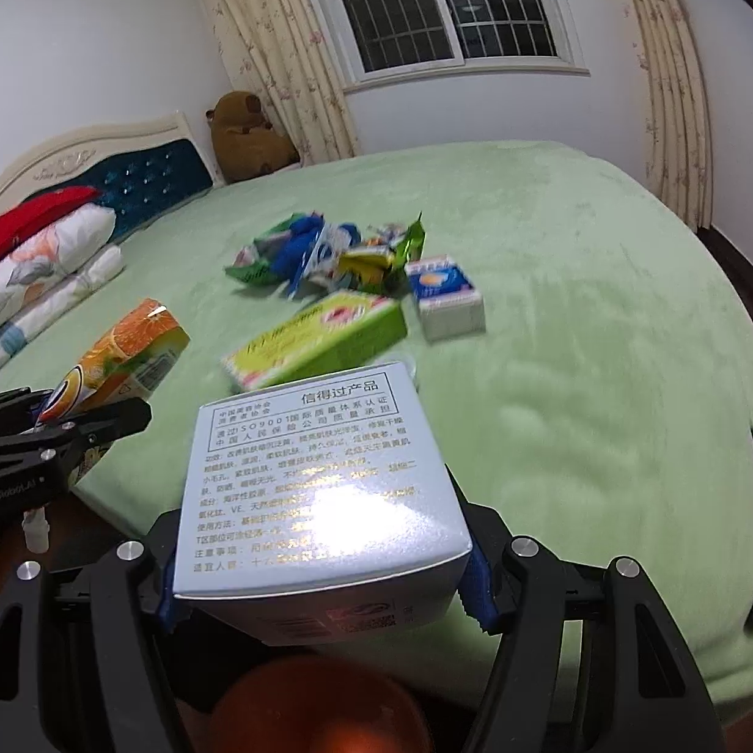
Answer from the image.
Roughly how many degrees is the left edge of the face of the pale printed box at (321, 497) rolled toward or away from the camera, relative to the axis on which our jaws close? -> away by 9°
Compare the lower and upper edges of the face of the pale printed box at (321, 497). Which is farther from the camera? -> upper
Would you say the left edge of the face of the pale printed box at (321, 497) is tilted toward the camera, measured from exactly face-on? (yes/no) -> no
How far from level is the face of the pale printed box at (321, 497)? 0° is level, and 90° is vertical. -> 9°
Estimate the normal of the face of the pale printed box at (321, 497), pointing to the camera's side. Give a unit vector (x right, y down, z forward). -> [-0.07, -0.72, -0.69]
